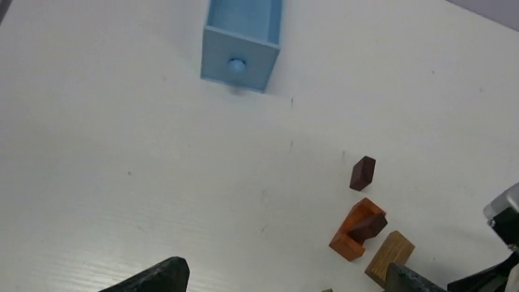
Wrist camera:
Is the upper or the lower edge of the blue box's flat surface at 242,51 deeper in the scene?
Lower.
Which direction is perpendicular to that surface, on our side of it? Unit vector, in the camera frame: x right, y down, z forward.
[-0.09, 0.89, -0.45]
